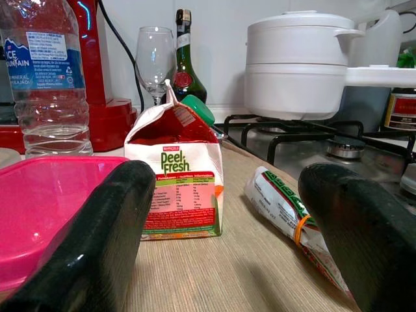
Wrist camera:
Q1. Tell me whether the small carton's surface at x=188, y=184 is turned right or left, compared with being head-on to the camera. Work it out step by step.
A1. Normal (right, down, forward): x=0.23, y=0.16, z=-0.96
Result: right

